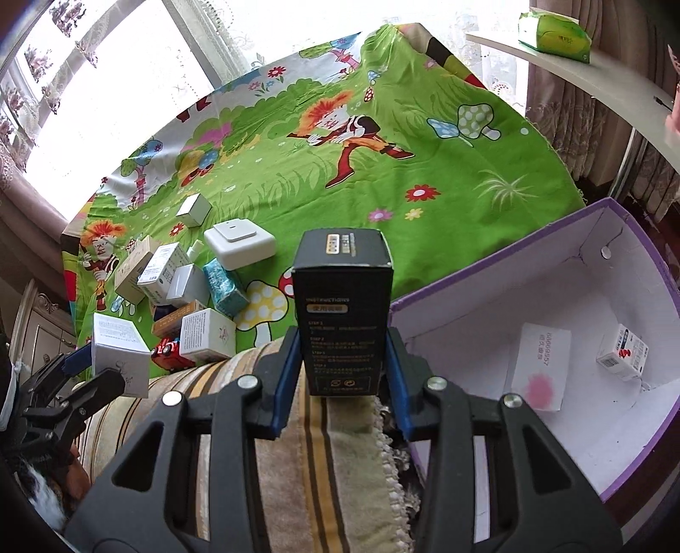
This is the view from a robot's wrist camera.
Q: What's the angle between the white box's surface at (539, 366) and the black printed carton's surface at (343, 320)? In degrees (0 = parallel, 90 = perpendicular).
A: 61 degrees
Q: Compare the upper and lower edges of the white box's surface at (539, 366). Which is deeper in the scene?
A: Upper
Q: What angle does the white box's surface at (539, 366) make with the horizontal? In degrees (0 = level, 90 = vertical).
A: 1 degree
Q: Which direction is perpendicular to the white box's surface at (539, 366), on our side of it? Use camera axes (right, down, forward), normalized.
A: [-0.31, -0.48, -0.82]
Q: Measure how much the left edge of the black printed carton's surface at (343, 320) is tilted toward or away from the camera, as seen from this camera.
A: Toward by 1 degree
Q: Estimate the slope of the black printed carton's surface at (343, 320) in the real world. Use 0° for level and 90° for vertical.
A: 62 degrees
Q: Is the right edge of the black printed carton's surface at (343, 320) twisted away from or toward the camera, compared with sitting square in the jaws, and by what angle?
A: Away by 1 degree
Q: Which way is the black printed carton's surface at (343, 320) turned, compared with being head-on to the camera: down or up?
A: Down
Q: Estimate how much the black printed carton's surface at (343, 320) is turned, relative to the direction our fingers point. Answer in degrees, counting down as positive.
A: 11
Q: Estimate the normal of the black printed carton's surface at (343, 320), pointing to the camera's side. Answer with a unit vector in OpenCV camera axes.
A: [0.01, 0.48, -0.88]
